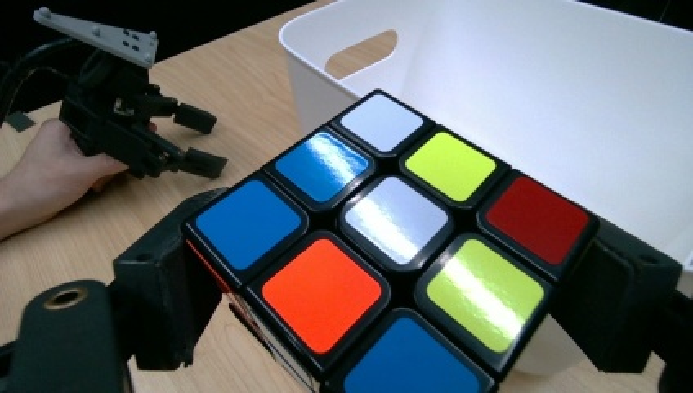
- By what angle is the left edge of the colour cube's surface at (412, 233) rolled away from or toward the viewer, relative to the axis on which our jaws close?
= 0°.
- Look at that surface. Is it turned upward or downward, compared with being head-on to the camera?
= Up.
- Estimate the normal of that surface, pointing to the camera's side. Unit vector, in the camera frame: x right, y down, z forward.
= (0.01, -0.55, -0.84)
